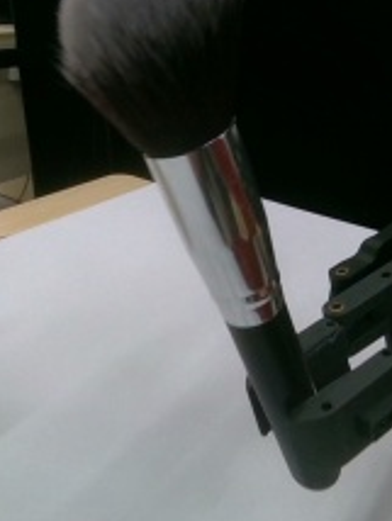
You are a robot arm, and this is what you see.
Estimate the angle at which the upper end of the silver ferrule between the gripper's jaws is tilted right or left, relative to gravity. Left by 23°
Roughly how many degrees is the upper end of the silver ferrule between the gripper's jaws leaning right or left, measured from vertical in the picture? Left by 20°
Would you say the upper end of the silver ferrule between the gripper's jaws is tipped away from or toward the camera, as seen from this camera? Toward
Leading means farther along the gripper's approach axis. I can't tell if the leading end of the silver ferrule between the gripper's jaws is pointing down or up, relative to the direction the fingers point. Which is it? Down
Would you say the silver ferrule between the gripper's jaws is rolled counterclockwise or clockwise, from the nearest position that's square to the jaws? Counterclockwise
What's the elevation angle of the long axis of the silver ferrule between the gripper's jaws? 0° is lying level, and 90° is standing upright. 65°
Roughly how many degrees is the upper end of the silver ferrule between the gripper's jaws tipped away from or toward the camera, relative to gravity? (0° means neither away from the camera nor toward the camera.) Toward by 11°
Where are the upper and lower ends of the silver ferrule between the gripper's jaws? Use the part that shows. (x=191, y=138) and (x=260, y=323)
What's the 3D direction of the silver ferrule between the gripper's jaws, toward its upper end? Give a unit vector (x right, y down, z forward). [-0.32, -0.77, -0.55]
